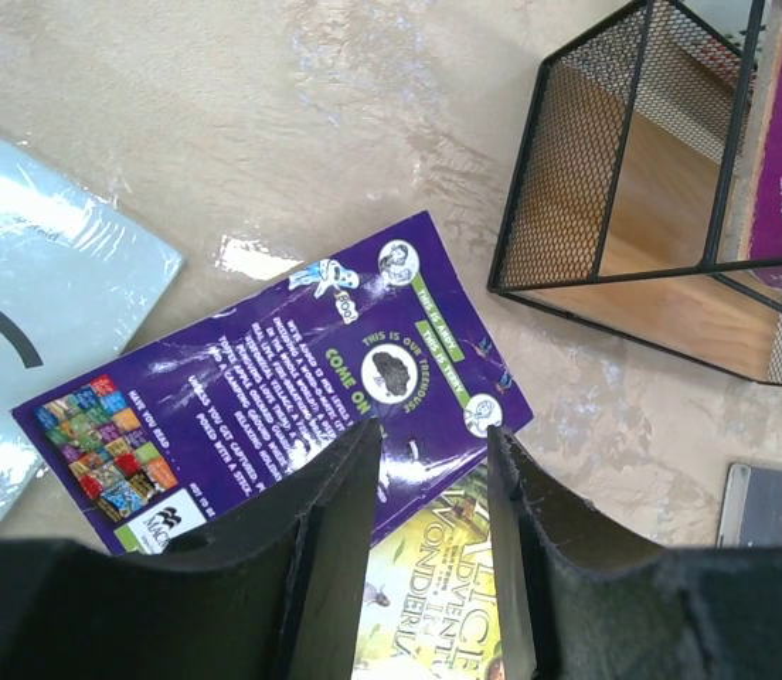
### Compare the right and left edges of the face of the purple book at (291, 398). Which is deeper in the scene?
Right

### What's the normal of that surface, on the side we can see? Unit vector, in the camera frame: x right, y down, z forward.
(0.39, -0.11, -0.91)

